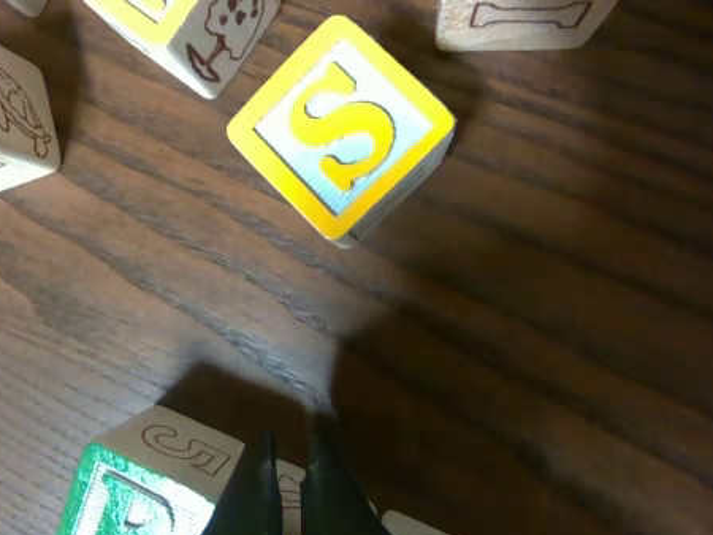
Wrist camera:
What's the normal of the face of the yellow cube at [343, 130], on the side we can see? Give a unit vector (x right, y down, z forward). x=-0.07, y=-0.02, z=-1.00
